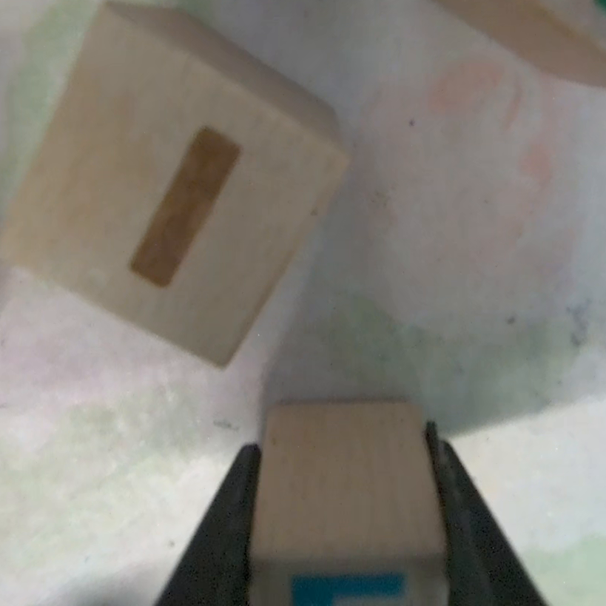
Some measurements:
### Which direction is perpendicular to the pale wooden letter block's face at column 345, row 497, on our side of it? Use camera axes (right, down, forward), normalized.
[-0.01, -0.89, -0.45]

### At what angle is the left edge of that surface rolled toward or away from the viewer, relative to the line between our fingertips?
0 degrees

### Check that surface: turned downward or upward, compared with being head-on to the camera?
upward

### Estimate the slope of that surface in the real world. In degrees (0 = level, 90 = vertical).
87 degrees

